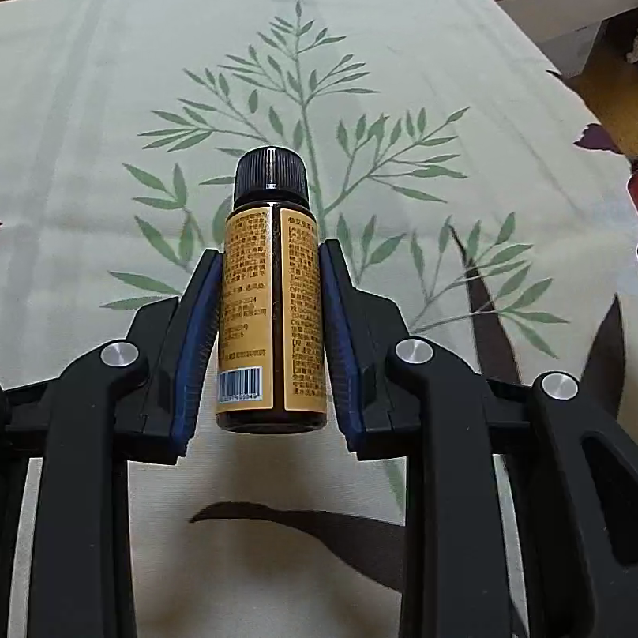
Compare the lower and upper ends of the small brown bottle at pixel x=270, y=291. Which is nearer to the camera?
lower
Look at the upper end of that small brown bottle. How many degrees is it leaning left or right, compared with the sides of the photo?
left by 1 deg
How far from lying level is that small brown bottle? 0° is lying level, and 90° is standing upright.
4 deg
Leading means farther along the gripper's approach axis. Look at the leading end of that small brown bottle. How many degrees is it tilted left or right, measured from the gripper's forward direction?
left by 1 deg
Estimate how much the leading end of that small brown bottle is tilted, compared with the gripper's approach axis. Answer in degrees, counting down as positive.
-32
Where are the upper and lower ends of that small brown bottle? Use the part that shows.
x=267, y=147 and x=272, y=434
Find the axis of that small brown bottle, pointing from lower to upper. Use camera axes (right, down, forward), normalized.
x=-0.07, y=-0.93, z=0.37
